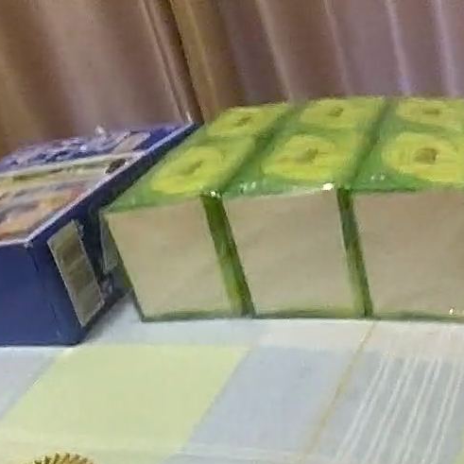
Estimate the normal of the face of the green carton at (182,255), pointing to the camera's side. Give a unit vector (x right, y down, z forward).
x=-0.28, y=0.42, z=-0.86
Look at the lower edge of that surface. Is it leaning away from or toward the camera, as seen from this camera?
Away from the camera.
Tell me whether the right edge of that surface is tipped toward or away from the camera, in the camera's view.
Toward the camera.
